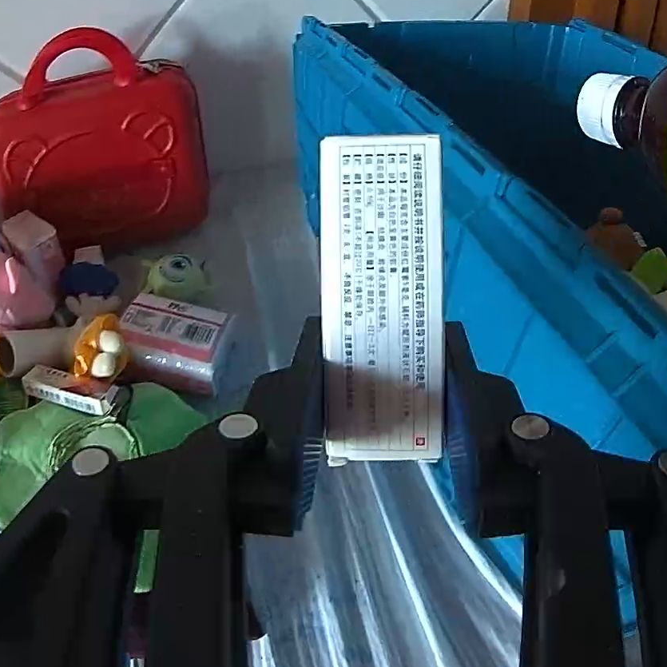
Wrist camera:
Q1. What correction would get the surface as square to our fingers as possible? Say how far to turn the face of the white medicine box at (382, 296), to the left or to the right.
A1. Turn it right by 5°.

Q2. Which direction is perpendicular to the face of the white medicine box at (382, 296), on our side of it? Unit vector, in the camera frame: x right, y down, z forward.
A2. (-0.15, 0.11, -0.98)

